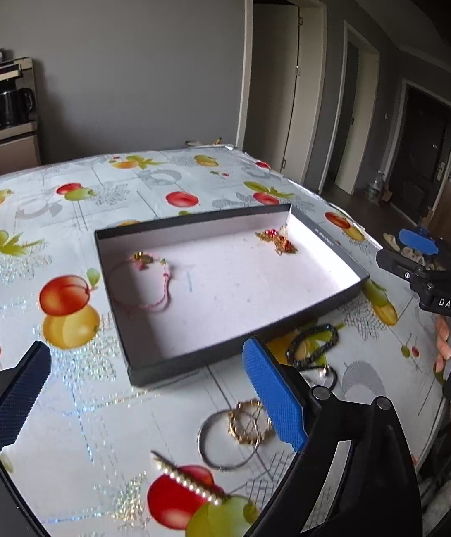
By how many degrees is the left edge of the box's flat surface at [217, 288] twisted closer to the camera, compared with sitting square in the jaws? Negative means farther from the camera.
-1
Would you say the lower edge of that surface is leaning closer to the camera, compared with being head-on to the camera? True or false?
true
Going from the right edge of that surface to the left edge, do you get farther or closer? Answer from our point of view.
closer
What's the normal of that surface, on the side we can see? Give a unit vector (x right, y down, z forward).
[0.20, -0.73, -0.65]
